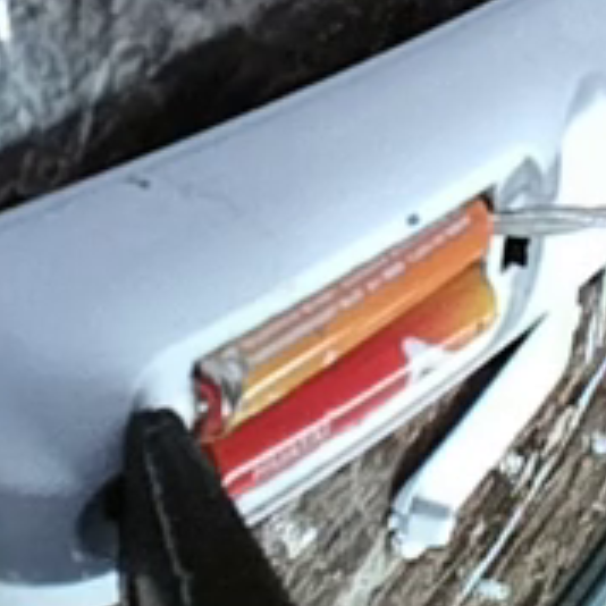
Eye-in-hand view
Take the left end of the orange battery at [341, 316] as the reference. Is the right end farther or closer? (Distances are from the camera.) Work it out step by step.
Ends: right [492, 216]; left [185, 409]
Axis, left to right (right, down, forward): x=0.69, y=-0.41, z=0.59
Result: farther
